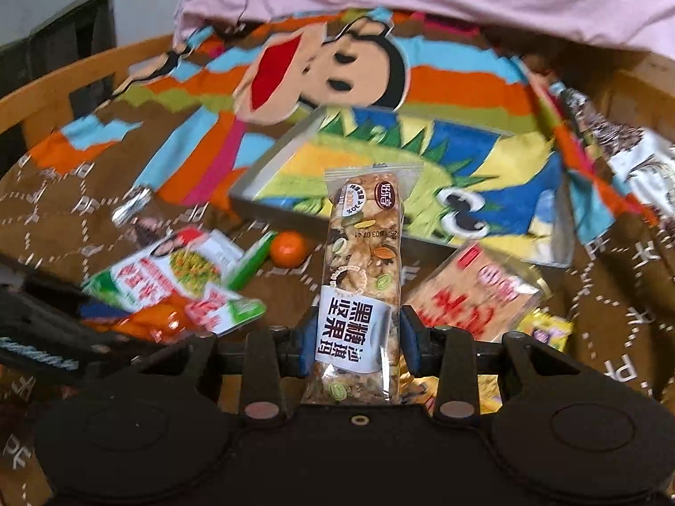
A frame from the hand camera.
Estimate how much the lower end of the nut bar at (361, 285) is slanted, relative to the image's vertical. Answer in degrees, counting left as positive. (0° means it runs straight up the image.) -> 1
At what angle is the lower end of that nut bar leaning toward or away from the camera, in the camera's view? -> toward the camera by 30°
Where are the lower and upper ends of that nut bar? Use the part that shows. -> (359, 407) and (363, 163)
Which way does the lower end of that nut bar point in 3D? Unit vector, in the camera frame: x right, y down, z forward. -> x=-0.05, y=0.86, z=-0.52
